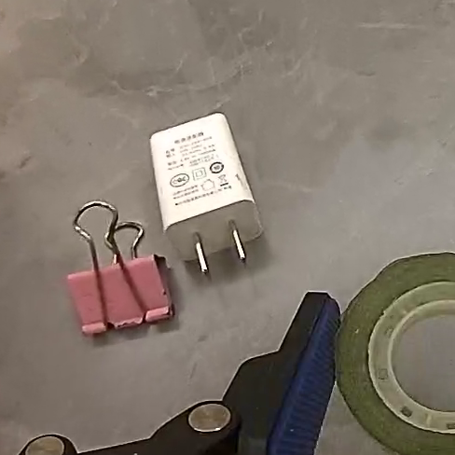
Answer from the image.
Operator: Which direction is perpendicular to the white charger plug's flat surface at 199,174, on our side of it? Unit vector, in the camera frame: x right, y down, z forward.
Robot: (-0.24, -0.55, -0.80)
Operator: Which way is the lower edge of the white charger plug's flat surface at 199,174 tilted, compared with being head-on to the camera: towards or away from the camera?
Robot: towards the camera
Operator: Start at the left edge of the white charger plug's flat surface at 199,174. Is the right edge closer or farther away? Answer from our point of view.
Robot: closer
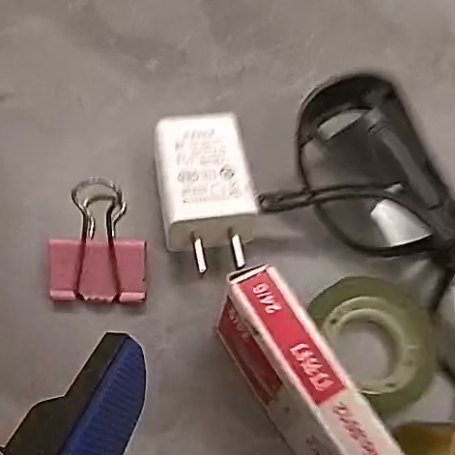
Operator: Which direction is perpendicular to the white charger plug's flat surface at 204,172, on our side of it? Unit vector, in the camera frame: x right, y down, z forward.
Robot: (0.10, -0.49, -0.87)
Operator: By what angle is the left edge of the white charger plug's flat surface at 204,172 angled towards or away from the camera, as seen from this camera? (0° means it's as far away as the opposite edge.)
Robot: 5° towards the camera
